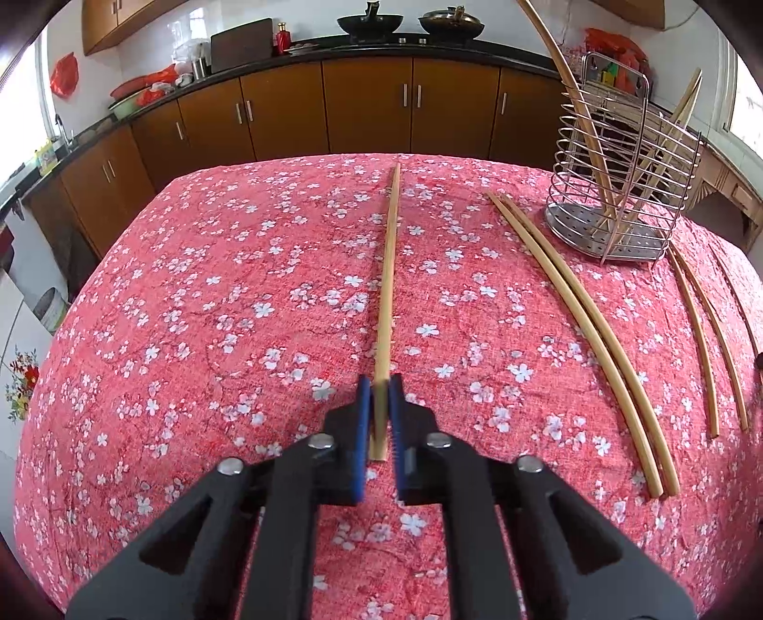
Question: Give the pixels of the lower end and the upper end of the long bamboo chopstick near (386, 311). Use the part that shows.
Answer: (375, 460) and (395, 163)

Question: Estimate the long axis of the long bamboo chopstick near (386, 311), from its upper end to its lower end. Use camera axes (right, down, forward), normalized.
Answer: [-0.06, 0.77, -0.64]

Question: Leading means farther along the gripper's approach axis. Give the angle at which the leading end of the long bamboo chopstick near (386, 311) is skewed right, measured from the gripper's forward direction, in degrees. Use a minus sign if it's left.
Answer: 5

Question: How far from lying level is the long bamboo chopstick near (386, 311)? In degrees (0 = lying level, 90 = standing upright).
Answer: 1 degree.

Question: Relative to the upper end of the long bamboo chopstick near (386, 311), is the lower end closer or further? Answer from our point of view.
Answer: Closer.

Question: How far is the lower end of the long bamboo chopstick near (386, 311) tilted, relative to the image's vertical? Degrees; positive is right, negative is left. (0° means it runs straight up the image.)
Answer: -4

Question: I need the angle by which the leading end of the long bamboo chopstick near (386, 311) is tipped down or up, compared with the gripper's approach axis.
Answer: Up by 35 degrees.

